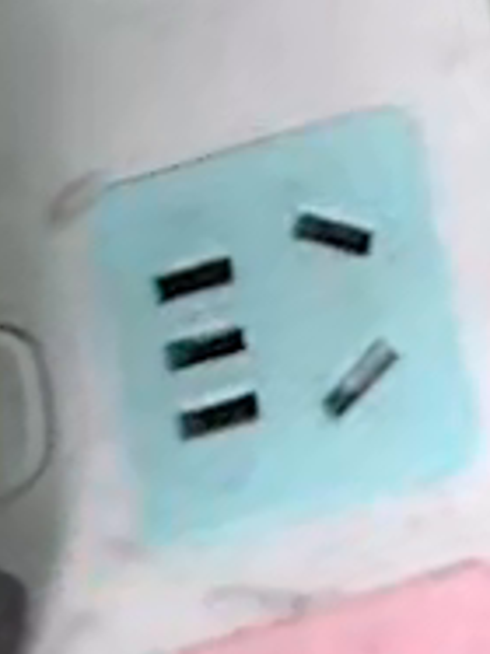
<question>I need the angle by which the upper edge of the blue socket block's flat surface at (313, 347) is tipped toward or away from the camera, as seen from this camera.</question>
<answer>away by 3°</answer>
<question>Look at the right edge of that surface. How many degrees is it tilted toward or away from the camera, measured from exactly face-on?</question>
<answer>toward by 15°</answer>
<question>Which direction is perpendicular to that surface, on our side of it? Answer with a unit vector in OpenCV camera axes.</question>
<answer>[-0.28, -0.06, -0.96]</answer>
